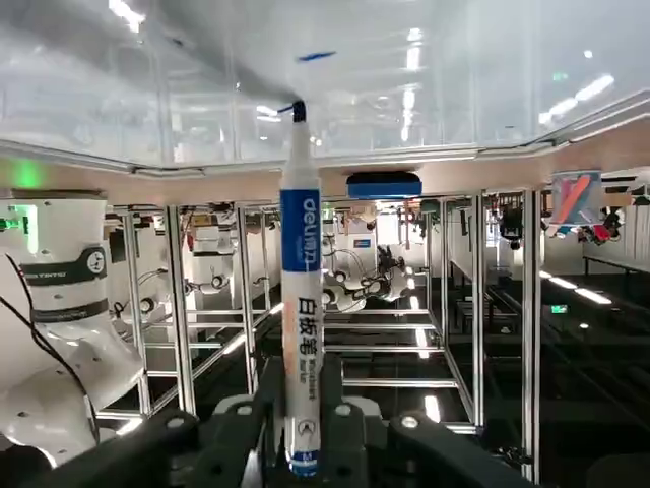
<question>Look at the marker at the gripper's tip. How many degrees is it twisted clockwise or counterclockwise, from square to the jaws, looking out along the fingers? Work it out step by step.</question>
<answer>Ends: upper column 300, row 101; lower column 303, row 476
Axis, lower to upper (right, down, forward): (0.00, -0.99, -0.10)
Fingers: (0.02, -0.11, 0.99)
Result: 0 degrees</answer>
